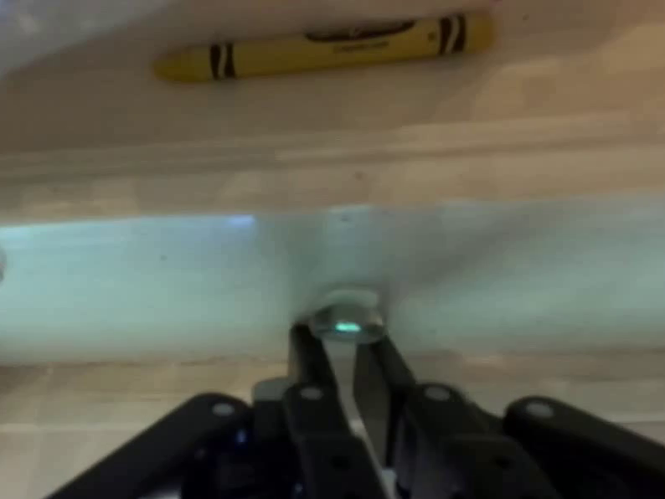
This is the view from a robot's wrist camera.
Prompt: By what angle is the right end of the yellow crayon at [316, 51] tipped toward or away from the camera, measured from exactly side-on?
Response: 0°

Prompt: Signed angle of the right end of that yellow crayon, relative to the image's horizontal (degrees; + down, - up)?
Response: -6

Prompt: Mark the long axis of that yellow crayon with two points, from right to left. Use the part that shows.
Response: [493, 31] and [154, 69]

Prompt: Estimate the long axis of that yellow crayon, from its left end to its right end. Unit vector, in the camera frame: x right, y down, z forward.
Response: x=1.00, y=-0.05, z=0.01

